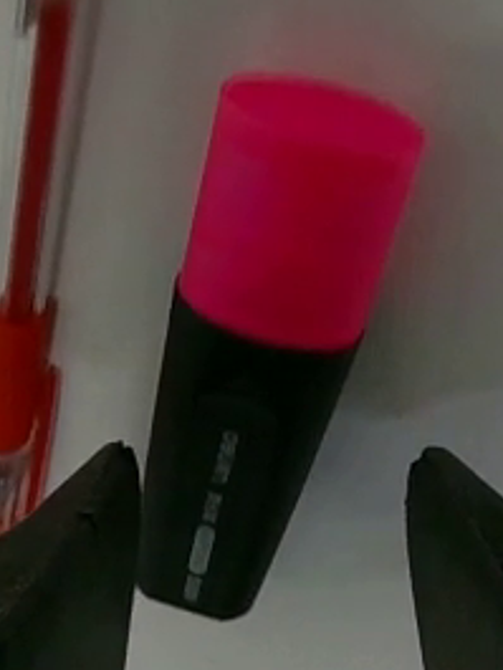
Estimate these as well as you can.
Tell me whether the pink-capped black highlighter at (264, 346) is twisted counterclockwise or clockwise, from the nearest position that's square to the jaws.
clockwise

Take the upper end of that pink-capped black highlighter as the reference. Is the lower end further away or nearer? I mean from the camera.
further away

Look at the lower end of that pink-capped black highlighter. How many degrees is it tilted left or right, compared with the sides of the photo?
15 degrees left

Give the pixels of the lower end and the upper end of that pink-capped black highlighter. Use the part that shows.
(195, 612) and (332, 85)

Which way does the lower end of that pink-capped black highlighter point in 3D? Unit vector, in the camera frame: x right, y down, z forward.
(-0.19, 0.77, 0.60)

